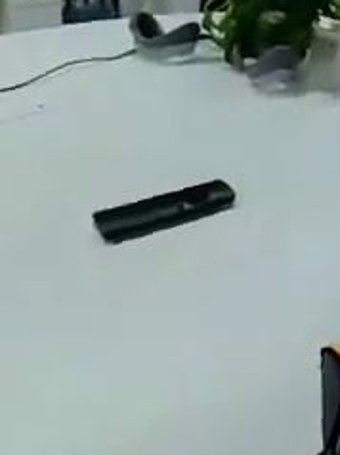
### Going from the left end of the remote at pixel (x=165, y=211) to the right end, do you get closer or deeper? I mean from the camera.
Deeper.

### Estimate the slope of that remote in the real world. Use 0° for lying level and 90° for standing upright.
1°.

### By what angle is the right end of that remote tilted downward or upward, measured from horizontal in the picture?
17° up.

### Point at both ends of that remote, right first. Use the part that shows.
(x=234, y=190) and (x=95, y=231)

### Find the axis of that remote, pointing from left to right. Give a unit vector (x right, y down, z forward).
[0.88, -0.27, 0.39]

